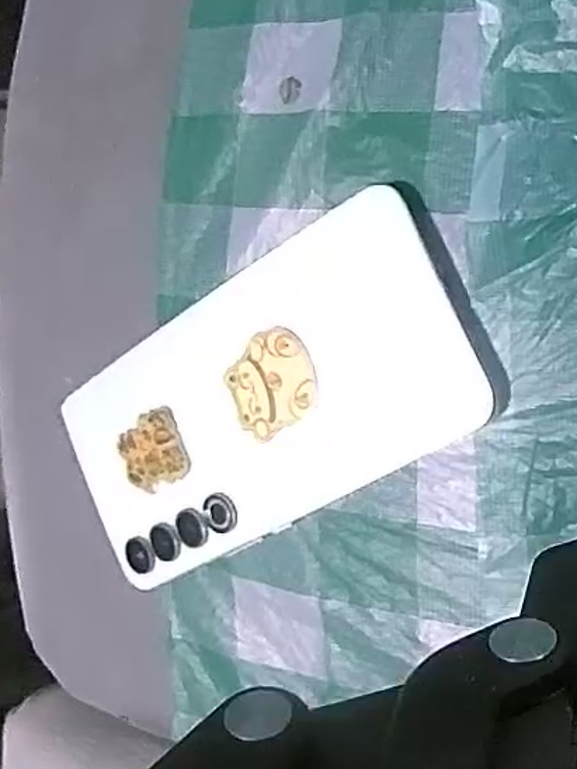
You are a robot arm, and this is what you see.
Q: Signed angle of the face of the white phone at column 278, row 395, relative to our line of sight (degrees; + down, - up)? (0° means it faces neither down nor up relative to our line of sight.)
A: 5
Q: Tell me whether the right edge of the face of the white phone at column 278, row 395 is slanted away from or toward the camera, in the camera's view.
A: Toward
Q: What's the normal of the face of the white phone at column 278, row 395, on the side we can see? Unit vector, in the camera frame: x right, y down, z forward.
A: x=-0.54, y=0.07, z=-0.84
